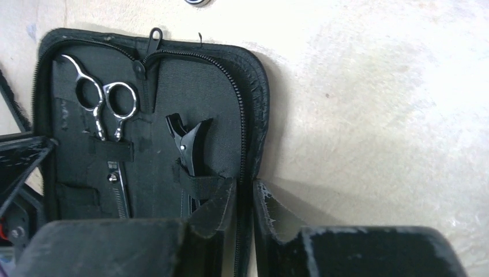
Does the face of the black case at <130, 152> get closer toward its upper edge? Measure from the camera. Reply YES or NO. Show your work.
Normal (right, down, forward): x=-0.34, y=0.22, z=-0.91
Result: YES
